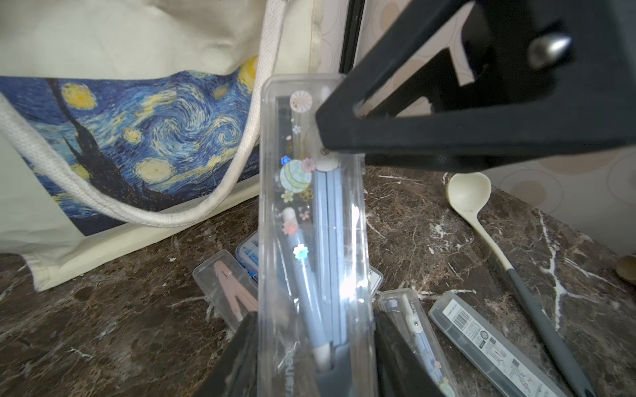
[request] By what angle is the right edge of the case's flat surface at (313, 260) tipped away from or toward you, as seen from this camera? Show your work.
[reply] Normal (right, down, forward): x=-0.01, y=-0.20, z=-0.98
Result: 2 degrees toward
